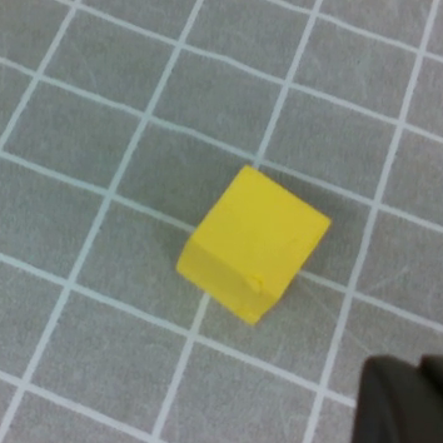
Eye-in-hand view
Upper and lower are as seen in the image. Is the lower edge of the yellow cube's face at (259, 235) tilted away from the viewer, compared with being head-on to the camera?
Nope.
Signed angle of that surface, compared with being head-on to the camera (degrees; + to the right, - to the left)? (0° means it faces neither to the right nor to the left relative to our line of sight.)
15
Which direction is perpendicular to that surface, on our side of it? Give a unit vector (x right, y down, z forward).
x=0.20, y=-0.37, z=-0.91
